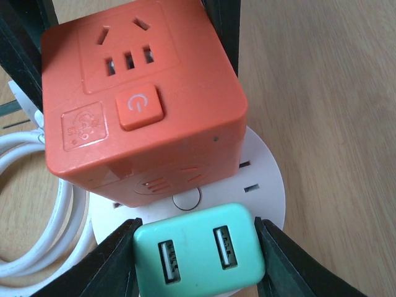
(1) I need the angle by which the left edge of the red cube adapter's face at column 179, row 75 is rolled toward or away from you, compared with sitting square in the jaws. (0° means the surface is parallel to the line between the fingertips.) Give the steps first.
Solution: Normal (right, down, forward): [-0.10, -0.37, -0.92]
Line between the fingertips: [1.00, 0.00, 0.00]
Result: 5 degrees away
